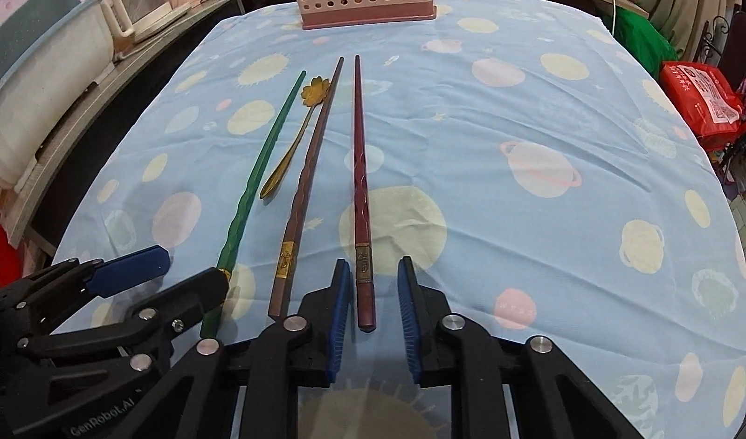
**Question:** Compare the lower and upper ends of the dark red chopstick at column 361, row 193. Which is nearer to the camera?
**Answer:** The lower end.

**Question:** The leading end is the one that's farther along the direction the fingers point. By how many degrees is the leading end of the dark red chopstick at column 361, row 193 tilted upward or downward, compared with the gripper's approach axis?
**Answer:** 38 degrees upward.

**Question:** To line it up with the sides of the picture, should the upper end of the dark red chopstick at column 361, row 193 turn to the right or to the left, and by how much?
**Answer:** Turn it 2 degrees to the right.

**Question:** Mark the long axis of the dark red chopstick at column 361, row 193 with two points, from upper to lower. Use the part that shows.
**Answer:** column 357, row 55 and column 367, row 332

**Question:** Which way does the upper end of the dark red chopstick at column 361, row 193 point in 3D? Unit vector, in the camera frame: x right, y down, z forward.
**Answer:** x=-0.06, y=-0.84, z=0.54

